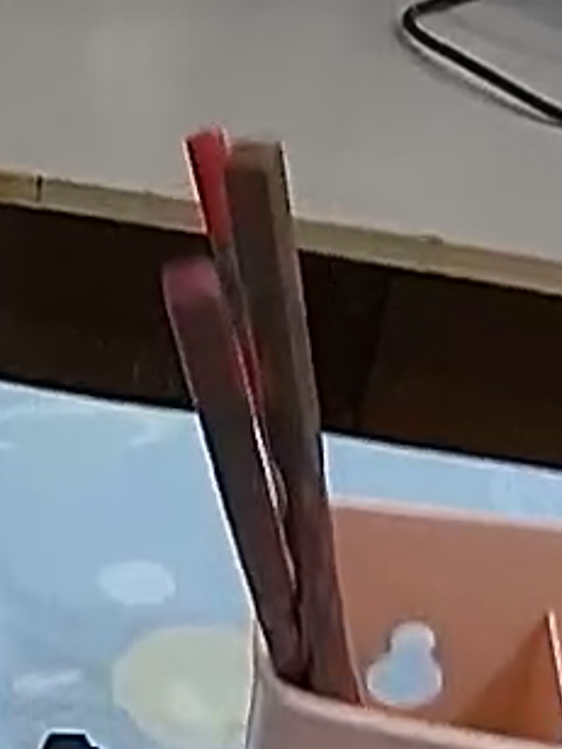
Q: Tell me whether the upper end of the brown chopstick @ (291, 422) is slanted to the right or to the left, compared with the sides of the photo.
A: to the left
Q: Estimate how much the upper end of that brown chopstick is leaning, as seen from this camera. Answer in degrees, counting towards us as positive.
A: 39
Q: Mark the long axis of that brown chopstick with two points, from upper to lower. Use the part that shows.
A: (248, 140) and (335, 704)
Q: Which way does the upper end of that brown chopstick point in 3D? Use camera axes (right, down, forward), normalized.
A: (-0.12, -0.81, -0.58)
